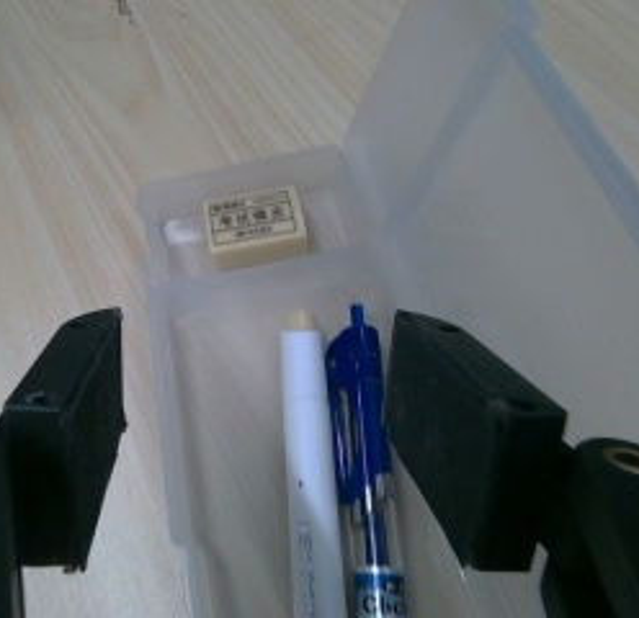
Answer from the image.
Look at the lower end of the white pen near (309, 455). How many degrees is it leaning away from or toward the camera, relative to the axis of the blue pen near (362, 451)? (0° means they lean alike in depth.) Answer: 1° away.
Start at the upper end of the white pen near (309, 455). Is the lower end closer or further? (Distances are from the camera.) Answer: Closer.
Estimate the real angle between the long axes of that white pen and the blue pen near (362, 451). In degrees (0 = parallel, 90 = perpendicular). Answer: 2°.
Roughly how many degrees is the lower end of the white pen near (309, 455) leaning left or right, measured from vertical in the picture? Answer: 4° right.
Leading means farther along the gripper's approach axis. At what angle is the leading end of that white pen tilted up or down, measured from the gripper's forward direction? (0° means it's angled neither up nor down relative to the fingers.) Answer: 45° up.
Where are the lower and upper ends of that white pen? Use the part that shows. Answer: (321, 617) and (299, 312)
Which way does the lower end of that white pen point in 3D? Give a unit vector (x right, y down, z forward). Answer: x=0.08, y=0.89, z=-0.45
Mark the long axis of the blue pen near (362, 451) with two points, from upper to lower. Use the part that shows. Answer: (349, 305) and (376, 617)
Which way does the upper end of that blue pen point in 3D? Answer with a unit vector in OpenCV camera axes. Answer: x=-0.05, y=-0.88, z=0.48
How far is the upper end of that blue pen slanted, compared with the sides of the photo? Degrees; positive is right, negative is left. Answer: -5
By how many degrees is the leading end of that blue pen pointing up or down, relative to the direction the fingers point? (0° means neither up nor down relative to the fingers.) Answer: 43° up.
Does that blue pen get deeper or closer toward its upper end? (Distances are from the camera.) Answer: Deeper.
